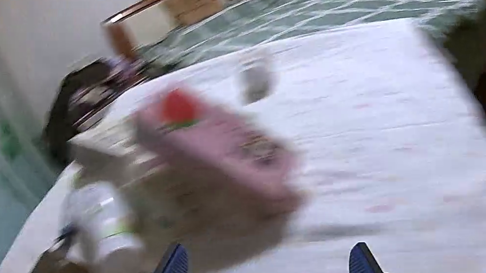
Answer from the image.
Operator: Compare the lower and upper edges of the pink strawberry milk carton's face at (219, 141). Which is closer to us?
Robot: lower
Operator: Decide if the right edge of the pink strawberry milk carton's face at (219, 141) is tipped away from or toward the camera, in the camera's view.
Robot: away
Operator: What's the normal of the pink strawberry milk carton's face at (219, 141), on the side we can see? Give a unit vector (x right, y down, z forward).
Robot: (0.25, -0.54, -0.81)
